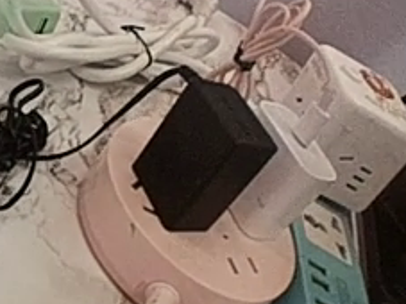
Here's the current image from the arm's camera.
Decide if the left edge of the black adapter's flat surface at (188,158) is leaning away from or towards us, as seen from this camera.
Away from us
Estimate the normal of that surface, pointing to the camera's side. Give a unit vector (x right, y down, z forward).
[-0.68, -0.03, -0.74]
